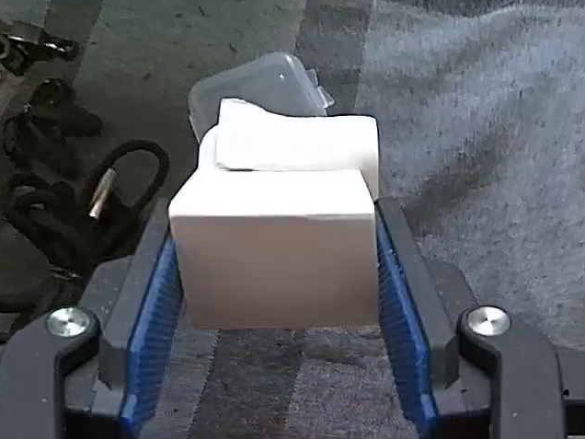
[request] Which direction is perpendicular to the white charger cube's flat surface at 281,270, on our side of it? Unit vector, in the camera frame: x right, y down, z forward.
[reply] x=-0.12, y=0.43, z=-0.89
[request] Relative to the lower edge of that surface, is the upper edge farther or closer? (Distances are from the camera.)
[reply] closer
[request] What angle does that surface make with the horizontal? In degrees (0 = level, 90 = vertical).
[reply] 43 degrees
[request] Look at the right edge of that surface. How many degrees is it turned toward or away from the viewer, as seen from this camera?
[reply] toward the viewer by 9 degrees
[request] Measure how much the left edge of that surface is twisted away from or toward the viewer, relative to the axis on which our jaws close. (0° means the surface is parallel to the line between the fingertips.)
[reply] away from the viewer by 8 degrees
